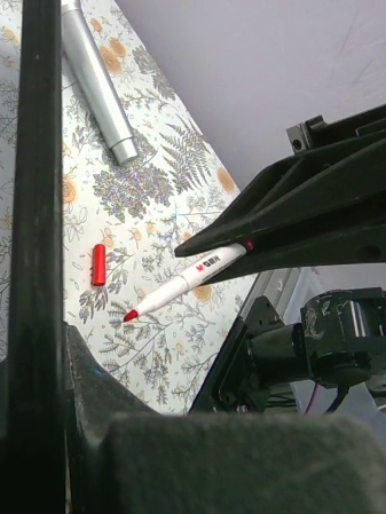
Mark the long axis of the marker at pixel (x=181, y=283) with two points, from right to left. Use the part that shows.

(x=243, y=244) and (x=123, y=321)

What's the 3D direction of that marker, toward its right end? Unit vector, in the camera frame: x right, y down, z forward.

[0.64, -0.41, 0.65]

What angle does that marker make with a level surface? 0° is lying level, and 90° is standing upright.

19 deg

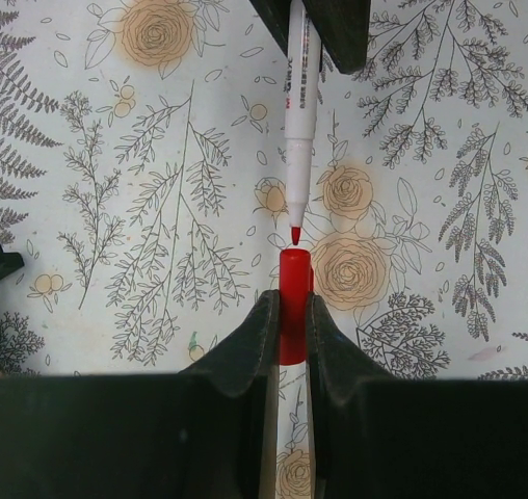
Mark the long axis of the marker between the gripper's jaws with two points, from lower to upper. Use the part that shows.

(x=294, y=244) and (x=306, y=0)

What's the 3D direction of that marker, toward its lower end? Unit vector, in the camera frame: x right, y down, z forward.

[-0.03, 0.96, 0.28]

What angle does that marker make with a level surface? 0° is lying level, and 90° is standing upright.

21 deg

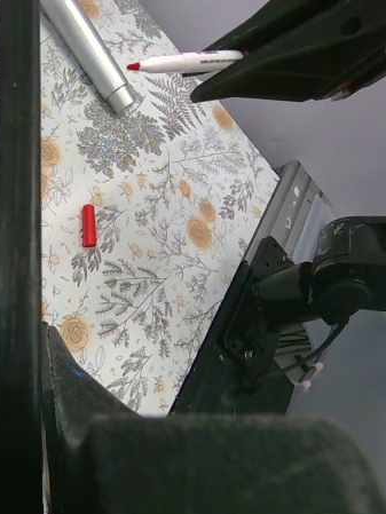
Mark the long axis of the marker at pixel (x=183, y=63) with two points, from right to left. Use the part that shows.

(x=243, y=59) and (x=127, y=67)

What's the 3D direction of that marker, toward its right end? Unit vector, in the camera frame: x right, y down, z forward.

[0.71, -0.22, 0.66]

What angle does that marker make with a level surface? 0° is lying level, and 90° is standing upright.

12 deg

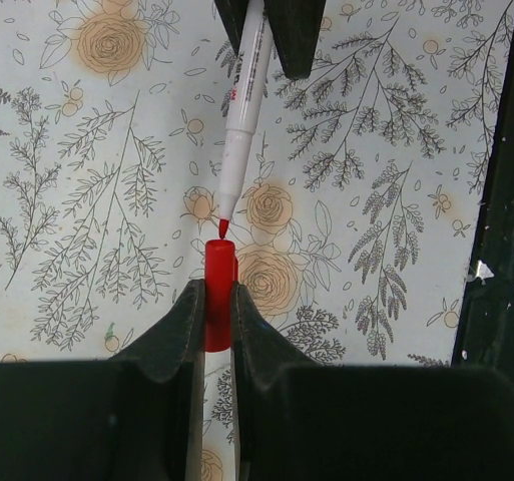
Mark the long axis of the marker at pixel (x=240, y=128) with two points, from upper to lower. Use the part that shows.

(x=263, y=0) and (x=221, y=238)

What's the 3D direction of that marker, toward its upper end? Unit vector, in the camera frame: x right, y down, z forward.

[0.19, -0.97, -0.15]

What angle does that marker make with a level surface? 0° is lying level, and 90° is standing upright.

18 deg

